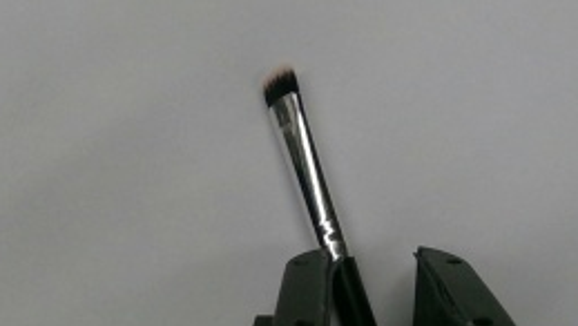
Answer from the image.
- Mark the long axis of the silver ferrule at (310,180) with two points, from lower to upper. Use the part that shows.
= (339,259) and (280,97)
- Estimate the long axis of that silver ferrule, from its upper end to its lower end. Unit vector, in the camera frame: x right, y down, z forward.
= [0.31, 0.88, -0.35]
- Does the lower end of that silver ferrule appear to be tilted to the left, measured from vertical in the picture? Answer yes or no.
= no
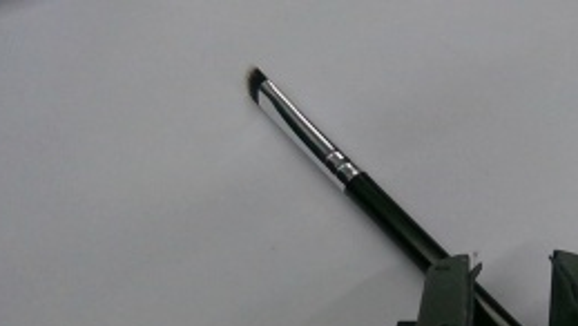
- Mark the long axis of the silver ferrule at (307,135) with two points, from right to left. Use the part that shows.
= (351,179) and (257,87)
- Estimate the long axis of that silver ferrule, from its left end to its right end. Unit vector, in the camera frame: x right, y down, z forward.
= [0.54, 0.57, -0.62]
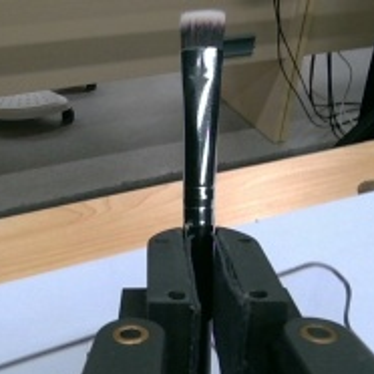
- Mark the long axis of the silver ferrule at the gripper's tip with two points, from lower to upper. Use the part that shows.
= (198,234) and (201,47)
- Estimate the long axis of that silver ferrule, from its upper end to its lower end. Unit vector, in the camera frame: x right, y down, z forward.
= [-0.01, 1.00, -0.08]
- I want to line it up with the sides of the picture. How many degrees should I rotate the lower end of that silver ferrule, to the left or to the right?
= turn it to the right by 1 deg
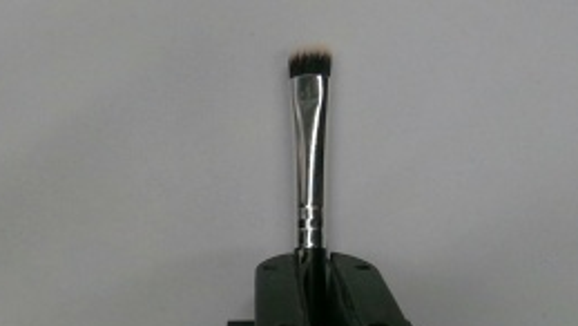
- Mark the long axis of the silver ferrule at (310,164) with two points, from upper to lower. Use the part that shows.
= (309,74) and (310,248)
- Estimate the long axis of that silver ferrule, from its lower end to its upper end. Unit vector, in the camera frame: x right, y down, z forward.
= [0.00, -0.95, 0.30]
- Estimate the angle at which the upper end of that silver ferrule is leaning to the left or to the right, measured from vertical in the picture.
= 0 deg
